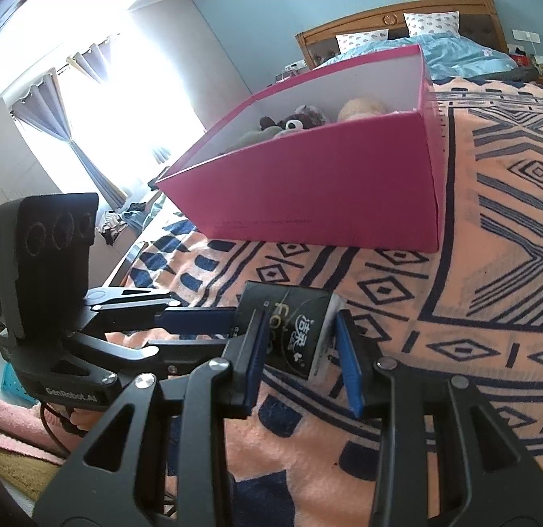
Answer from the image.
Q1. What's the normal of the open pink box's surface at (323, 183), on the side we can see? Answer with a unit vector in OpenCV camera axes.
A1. x=-0.44, y=0.82, z=-0.37

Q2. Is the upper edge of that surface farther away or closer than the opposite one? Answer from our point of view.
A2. Closer

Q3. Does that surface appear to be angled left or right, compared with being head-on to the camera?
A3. Left

